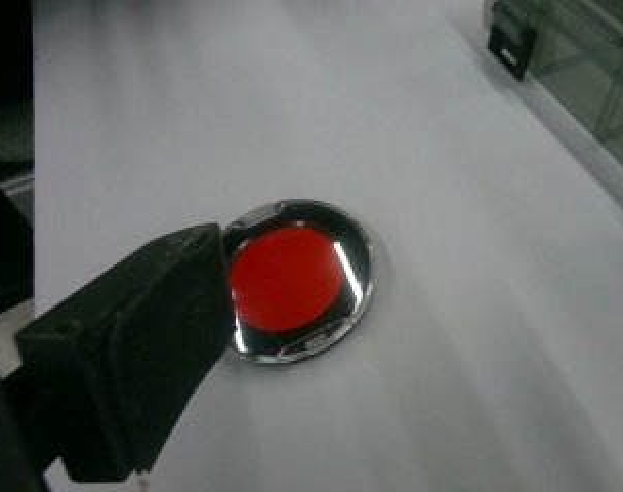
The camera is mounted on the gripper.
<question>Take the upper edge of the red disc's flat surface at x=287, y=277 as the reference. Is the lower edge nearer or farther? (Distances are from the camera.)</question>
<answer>Nearer</answer>
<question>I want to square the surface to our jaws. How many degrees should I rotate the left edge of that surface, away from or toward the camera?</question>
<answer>Turn it 3° toward the camera</answer>
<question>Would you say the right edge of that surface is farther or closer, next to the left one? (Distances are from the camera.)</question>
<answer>Closer</answer>
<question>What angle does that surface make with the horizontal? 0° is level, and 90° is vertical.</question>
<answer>1°</answer>
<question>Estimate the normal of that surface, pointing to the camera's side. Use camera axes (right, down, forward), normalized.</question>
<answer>(-0.24, -0.52, -0.82)</answer>
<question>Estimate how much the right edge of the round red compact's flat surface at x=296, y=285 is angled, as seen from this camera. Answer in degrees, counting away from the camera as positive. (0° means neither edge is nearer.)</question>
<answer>-18</answer>
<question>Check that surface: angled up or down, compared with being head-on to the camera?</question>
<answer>Up</answer>
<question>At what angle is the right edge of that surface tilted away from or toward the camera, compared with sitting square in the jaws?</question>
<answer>3° toward</answer>
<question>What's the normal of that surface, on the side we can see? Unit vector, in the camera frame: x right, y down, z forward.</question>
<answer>(-0.24, -0.52, -0.82)</answer>
